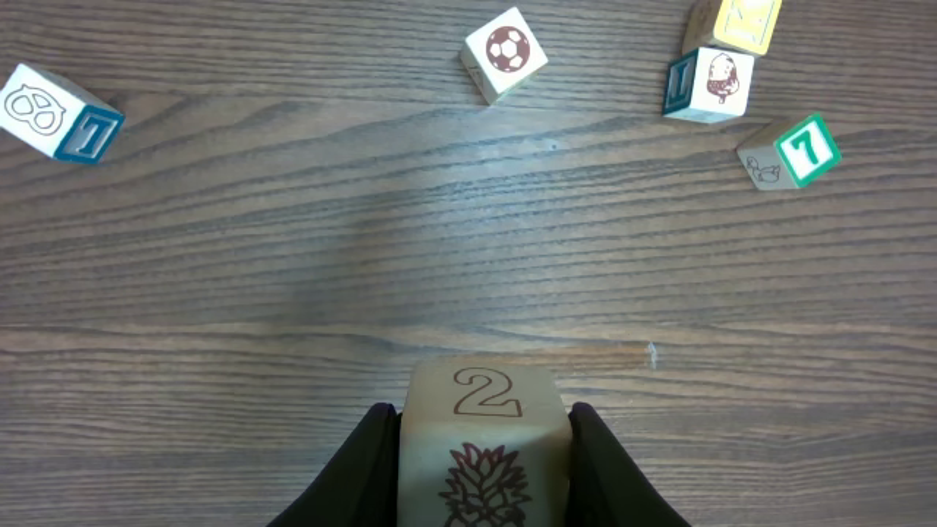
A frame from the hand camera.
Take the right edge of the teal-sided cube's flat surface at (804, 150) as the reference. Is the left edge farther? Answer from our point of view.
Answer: No
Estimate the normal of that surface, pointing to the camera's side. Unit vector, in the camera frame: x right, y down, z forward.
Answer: (0.14, 0.08, -0.99)
